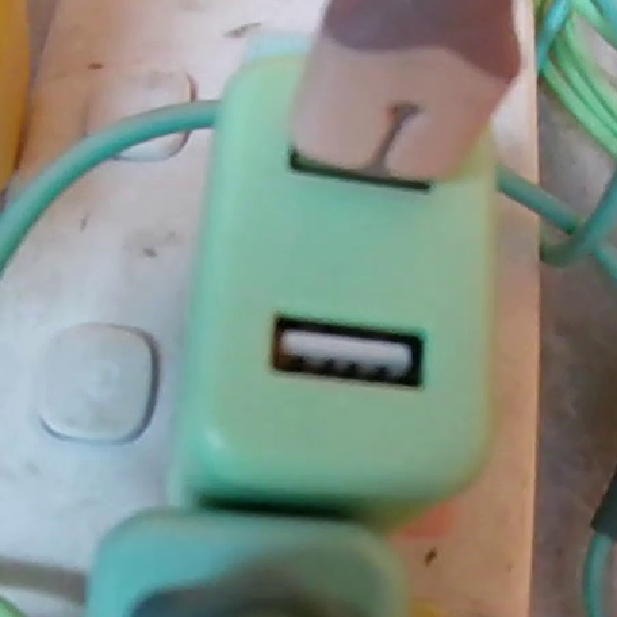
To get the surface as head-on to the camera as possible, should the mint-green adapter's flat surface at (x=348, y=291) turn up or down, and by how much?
Turn it down by 21°.

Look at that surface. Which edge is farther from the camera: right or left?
Right.

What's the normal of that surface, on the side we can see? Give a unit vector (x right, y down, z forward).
x=0.11, y=-0.34, z=-0.93

